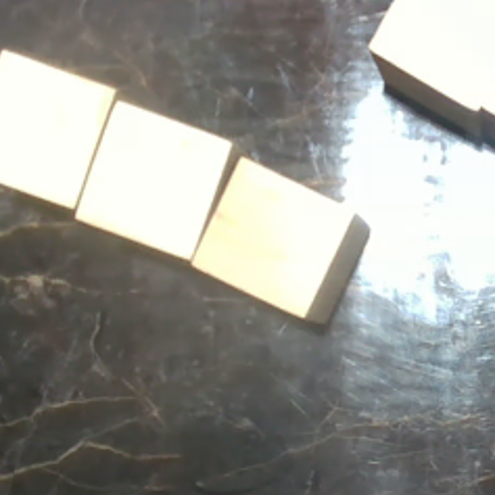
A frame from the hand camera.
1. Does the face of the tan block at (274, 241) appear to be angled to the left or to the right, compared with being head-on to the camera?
to the left
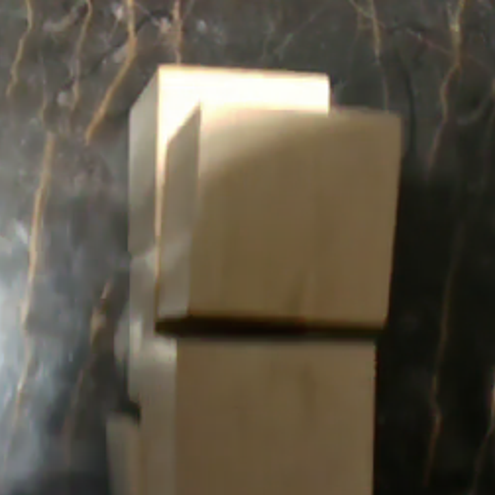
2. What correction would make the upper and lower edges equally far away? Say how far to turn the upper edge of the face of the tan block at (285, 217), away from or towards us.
turn it towards us by 8°
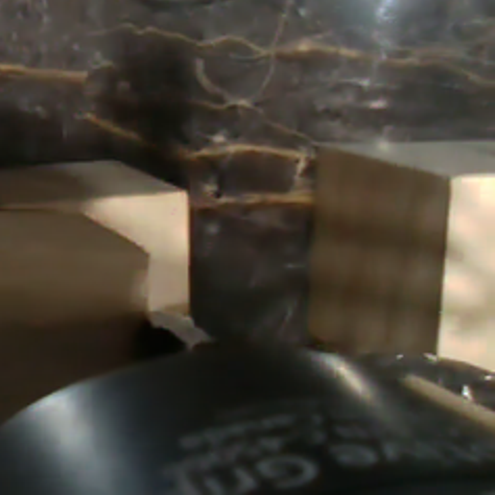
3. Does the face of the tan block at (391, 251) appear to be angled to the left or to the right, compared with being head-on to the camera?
to the left
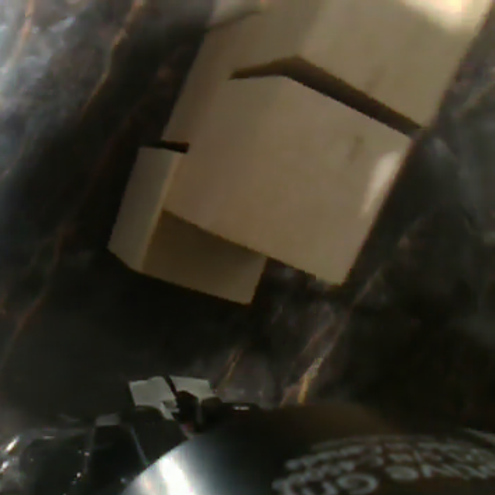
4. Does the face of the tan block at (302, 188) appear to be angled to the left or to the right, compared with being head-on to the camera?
to the right
